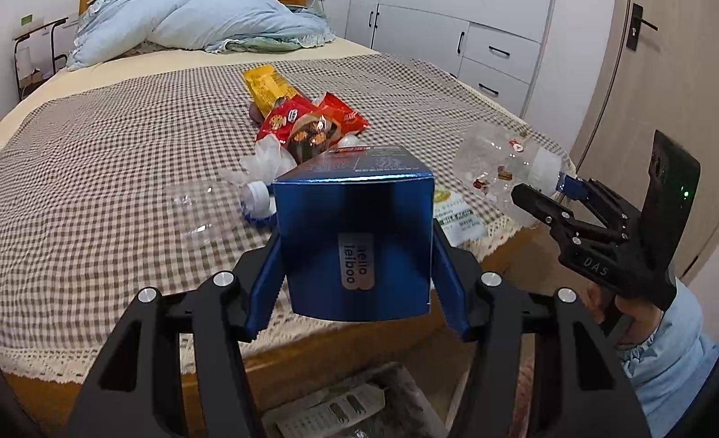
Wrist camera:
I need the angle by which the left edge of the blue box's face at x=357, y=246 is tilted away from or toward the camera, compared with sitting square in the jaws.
4° away from the camera
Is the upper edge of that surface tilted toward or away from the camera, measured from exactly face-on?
toward the camera
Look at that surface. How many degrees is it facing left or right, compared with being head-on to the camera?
4° left
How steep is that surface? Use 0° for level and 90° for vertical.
67°
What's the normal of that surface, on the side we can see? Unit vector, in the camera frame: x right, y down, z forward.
(-0.05, 0.34, -0.94)
